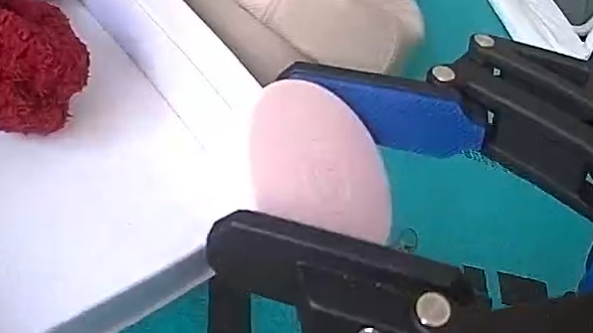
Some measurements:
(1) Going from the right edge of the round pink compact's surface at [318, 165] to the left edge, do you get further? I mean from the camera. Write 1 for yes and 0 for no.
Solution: 0
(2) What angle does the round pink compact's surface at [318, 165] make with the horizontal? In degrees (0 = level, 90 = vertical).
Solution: 12 degrees.
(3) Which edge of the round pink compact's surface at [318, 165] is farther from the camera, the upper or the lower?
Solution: The upper edge.
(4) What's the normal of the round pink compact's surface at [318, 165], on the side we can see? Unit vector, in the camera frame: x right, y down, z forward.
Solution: [0.62, -0.36, -0.70]
